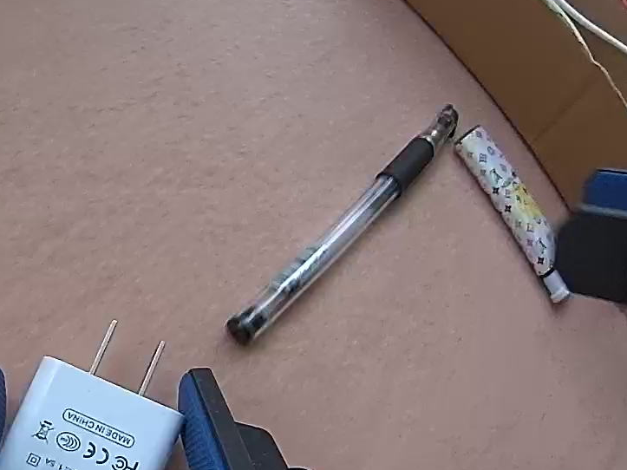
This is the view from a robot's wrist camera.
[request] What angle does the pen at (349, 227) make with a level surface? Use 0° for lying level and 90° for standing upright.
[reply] 1 deg
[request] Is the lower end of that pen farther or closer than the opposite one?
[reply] closer
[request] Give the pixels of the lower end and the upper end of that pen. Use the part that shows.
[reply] (234, 338) and (455, 109)
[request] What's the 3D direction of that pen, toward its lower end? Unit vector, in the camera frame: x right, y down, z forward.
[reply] [-0.59, 0.54, -0.60]
